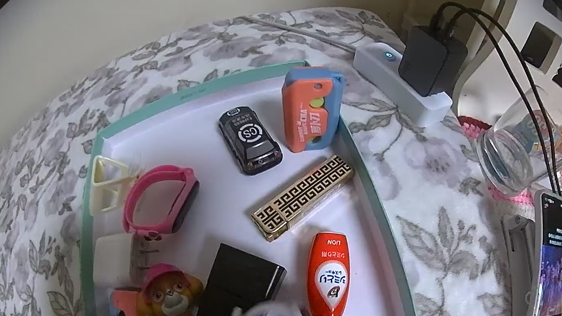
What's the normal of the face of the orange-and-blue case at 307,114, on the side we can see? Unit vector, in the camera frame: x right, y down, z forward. x=0.17, y=0.72, z=-0.67
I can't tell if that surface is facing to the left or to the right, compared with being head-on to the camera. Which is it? to the right
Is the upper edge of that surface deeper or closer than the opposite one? closer
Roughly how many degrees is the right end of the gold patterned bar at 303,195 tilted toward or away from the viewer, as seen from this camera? 20 degrees away from the viewer
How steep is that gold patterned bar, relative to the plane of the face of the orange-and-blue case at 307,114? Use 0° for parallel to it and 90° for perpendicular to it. 30 degrees
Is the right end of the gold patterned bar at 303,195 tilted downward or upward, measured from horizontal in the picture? upward
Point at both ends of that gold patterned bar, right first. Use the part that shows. 347,162 and 259,229
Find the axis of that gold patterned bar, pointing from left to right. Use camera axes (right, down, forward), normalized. x=0.77, y=-0.54, z=0.35
